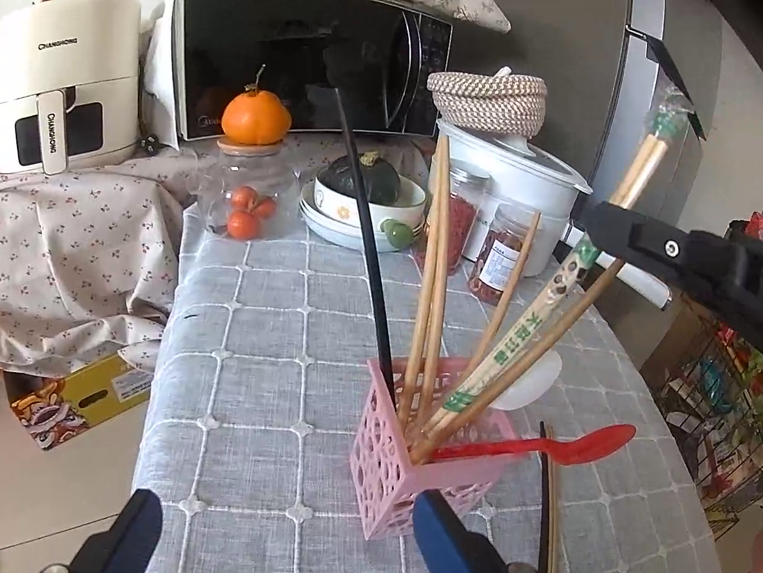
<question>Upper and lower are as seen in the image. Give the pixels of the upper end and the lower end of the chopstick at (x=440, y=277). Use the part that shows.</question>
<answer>(x=443, y=134) and (x=422, y=421)</answer>
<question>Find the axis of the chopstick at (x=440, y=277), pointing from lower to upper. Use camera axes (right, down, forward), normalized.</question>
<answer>[0.07, -0.99, -0.11]</answer>
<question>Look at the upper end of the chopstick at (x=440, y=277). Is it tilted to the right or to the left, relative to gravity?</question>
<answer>left</answer>
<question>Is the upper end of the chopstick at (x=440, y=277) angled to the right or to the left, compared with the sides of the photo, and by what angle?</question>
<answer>4° right</answer>
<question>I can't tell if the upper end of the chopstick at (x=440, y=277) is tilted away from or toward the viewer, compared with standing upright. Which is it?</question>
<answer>away</answer>
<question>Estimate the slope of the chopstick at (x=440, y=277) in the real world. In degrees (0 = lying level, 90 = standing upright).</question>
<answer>62°</answer>
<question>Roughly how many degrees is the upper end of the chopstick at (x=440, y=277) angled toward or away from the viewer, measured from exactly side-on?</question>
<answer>5° toward</answer>
